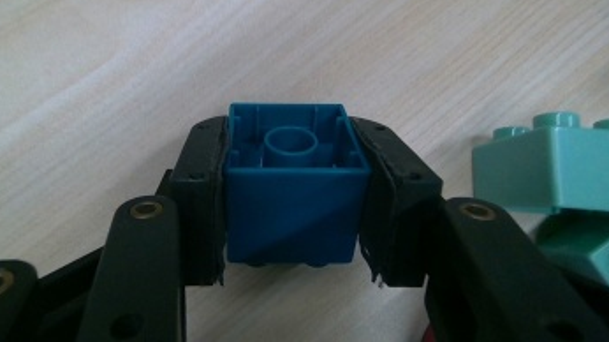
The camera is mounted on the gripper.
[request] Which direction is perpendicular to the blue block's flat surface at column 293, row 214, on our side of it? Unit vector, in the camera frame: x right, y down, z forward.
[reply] x=0.12, y=0.45, z=-0.88
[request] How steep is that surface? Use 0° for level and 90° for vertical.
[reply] 33°
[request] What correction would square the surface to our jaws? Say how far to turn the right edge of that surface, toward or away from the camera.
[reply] 0°
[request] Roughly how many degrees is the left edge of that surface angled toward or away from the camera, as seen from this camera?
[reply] 6° toward the camera
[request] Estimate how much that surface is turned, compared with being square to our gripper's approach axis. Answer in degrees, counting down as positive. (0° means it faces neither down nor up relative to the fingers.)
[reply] 3
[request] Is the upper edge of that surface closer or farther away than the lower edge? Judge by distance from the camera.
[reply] closer
